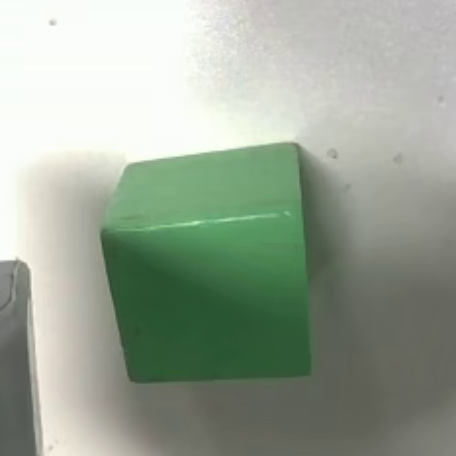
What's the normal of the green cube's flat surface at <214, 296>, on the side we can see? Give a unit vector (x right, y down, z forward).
[-0.03, 0.38, -0.93]

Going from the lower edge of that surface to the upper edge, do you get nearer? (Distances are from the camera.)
Yes

